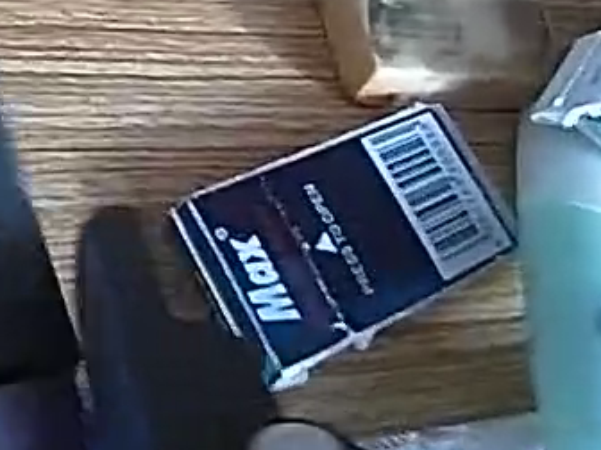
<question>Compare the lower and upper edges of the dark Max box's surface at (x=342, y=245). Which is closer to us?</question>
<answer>The lower edge</answer>
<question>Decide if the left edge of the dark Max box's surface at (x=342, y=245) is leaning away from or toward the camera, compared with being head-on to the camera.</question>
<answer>Toward the camera</answer>
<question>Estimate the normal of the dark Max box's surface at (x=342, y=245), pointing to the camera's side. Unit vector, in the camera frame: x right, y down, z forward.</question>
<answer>x=0.41, y=-0.45, z=-0.80</answer>
